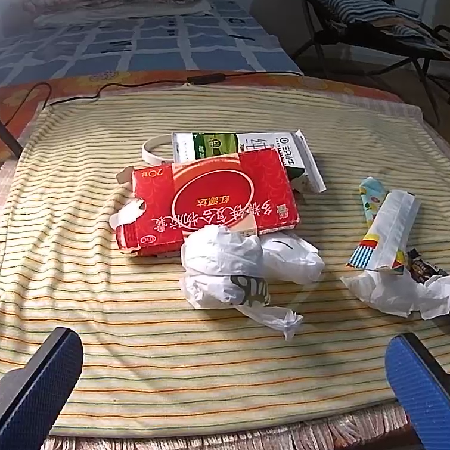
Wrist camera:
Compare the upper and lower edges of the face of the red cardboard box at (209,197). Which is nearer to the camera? lower
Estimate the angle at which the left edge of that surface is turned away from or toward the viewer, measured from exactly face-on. 1 degree toward
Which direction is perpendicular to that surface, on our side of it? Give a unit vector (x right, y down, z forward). [0.05, -0.45, -0.89]
